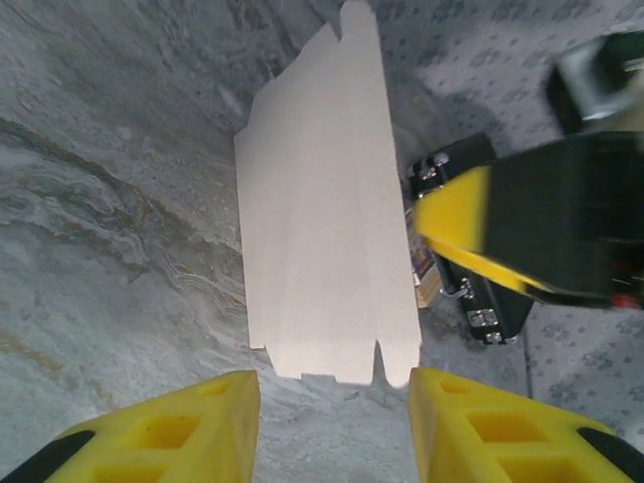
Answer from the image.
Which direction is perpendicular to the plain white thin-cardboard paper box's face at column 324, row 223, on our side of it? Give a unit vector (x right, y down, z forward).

[-0.78, -0.03, -0.62]

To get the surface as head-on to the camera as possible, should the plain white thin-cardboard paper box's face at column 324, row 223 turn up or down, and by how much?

turn it 6 deg down

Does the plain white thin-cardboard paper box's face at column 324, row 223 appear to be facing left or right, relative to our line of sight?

left

